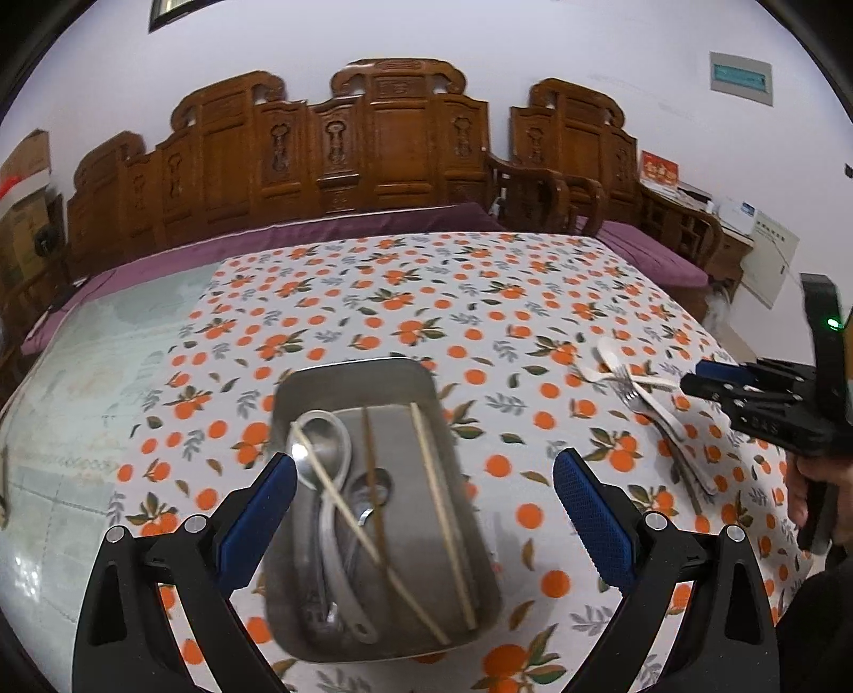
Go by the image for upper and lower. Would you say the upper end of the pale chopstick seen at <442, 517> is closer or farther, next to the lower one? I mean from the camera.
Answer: farther
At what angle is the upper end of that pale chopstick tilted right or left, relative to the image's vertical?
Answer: left by 15 degrees
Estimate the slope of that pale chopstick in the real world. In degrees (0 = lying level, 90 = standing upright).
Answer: 1 degree
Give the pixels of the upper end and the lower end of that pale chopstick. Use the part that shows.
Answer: <413, 402> and <473, 629>
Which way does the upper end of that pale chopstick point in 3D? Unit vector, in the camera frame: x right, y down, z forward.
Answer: [-0.21, -0.63, 0.75]
